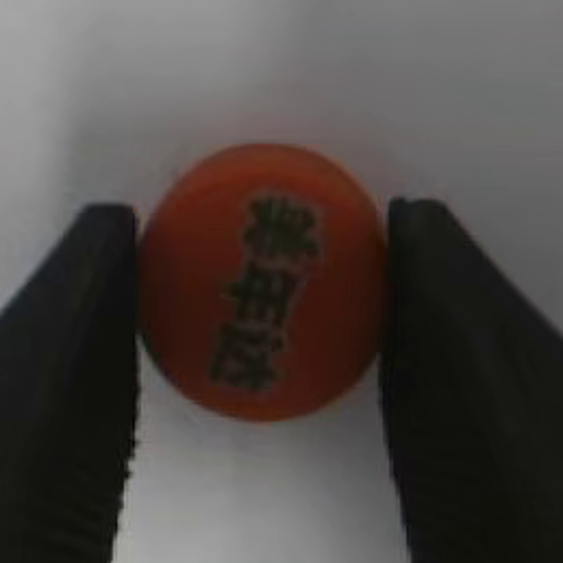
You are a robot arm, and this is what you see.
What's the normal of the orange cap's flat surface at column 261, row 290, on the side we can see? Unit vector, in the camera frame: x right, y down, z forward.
(-0.01, 0.32, -0.95)
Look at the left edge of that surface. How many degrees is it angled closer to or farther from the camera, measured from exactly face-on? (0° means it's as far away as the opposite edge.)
2° farther from the camera
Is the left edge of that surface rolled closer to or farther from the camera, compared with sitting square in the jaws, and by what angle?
3° farther from the camera
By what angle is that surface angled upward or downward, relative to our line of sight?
19° downward
